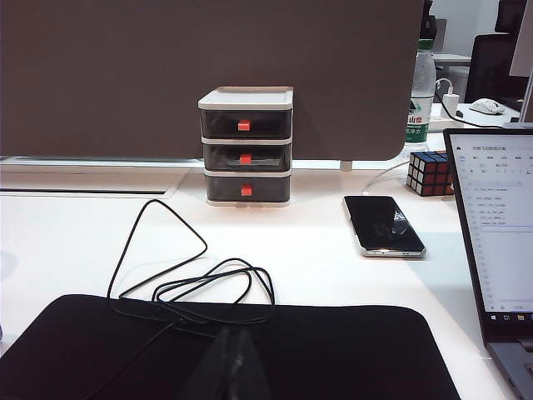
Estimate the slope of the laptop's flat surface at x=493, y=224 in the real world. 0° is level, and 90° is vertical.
42 degrees
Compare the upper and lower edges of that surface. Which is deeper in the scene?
upper
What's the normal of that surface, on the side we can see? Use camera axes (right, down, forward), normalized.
(-0.06, -0.40, -0.92)
